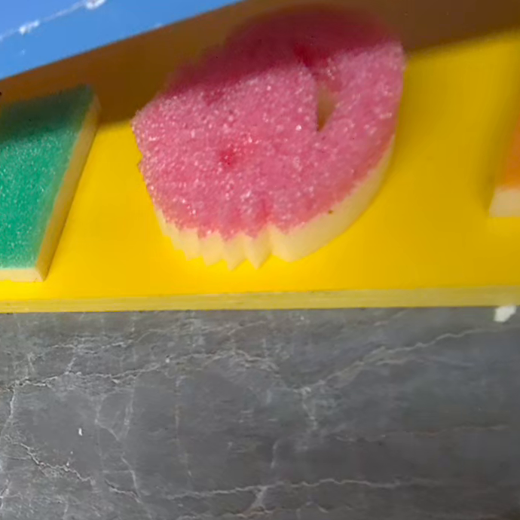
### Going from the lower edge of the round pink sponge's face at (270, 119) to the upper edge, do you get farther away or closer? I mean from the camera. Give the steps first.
Normal (right, down, forward): [-0.13, -0.58, -0.80]
Result: farther away

